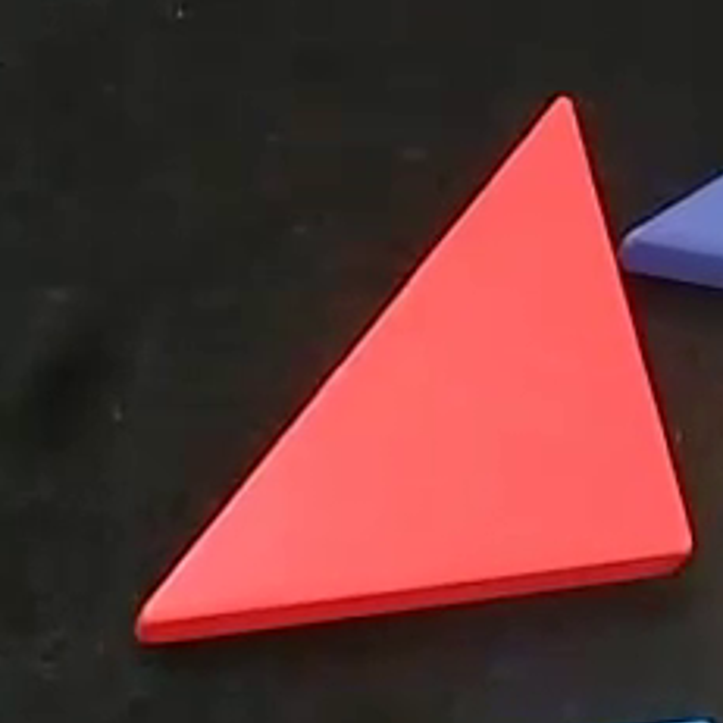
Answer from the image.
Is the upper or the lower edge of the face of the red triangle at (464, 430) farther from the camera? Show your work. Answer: Normal (right, down, forward): x=0.11, y=-0.46, z=-0.88
Result: Upper.
